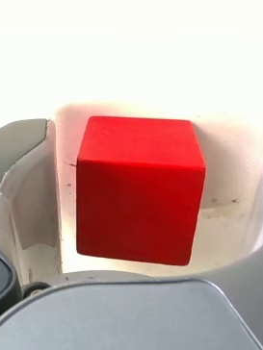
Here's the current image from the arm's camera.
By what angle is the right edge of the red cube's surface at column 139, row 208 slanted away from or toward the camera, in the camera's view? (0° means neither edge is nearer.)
Away by 1 deg.

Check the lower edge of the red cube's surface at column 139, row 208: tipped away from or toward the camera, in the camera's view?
Away.

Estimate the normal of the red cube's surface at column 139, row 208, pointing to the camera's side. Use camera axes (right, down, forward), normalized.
x=0.01, y=0.45, z=-0.90

